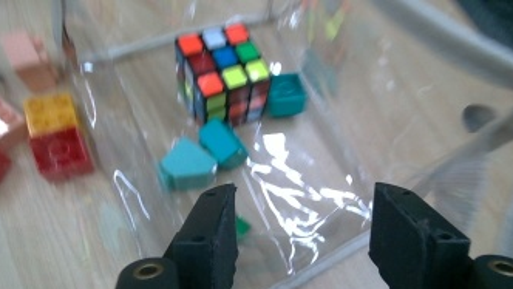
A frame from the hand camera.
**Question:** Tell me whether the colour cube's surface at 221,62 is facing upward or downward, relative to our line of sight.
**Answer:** up

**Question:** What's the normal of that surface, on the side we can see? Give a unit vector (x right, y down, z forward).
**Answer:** (0.15, -0.46, -0.88)

